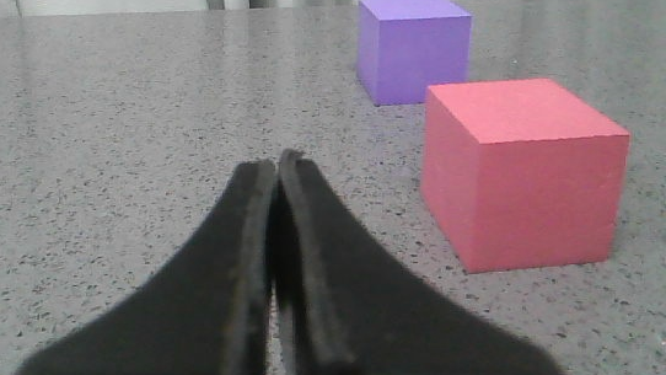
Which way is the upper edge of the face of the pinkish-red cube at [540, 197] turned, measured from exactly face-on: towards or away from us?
Towards us
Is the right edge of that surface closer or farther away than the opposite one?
Farther away
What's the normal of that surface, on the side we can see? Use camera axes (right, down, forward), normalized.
(0.17, 0.52, -0.84)
